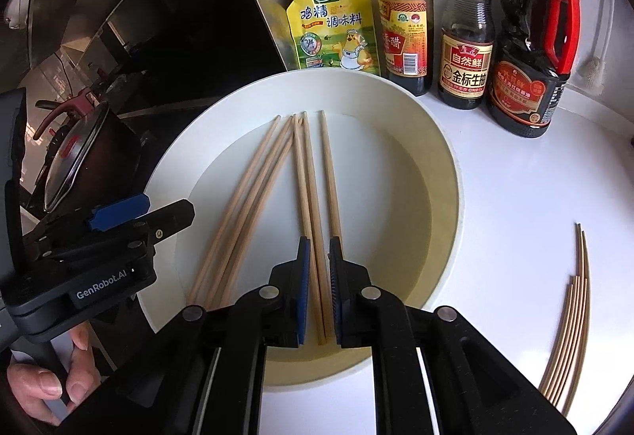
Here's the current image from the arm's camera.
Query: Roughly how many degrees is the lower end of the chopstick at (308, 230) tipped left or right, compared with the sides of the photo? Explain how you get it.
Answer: Ends: lower (323, 344); upper (294, 115)
Result: right by 7 degrees
